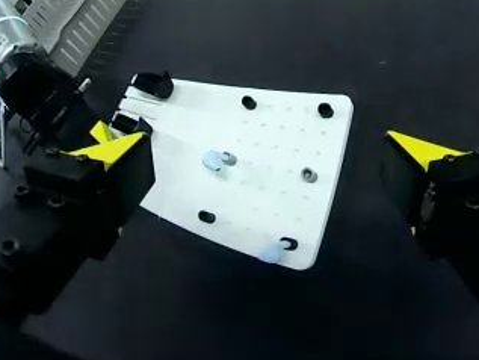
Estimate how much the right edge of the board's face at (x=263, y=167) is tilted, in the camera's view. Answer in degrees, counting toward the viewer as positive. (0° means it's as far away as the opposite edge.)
24
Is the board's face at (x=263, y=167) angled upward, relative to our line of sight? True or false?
true
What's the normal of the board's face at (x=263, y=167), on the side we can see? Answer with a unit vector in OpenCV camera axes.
(-0.45, -0.26, -0.85)
